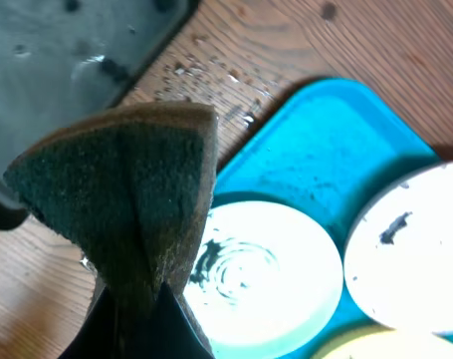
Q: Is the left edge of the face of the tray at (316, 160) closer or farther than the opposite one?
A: Closer.
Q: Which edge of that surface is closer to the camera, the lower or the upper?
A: Upper.
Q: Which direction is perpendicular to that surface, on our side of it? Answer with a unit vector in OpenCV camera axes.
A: [0.21, 0.30, -0.93]
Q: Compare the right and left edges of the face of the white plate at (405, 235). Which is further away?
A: Right.
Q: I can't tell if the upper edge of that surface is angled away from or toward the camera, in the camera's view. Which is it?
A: Toward.
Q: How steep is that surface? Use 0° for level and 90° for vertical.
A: 4 deg.
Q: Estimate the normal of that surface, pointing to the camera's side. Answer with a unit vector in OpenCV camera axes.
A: [0.19, 0.37, -0.91]
